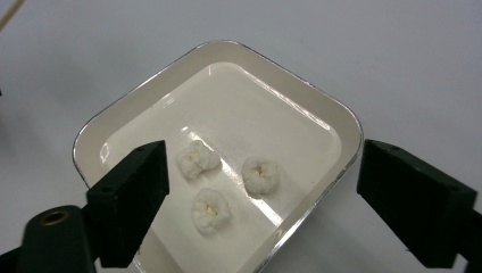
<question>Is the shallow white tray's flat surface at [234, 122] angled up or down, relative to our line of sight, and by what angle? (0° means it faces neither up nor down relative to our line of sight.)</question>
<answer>36° up.</answer>
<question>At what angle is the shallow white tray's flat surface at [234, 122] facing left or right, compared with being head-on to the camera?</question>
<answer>9° left.</answer>
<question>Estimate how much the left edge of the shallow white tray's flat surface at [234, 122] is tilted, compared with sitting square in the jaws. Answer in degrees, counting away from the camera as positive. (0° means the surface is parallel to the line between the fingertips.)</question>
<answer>6</answer>
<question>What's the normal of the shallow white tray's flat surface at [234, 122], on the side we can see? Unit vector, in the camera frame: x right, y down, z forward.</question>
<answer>x=-0.10, y=-0.54, z=-0.84</answer>
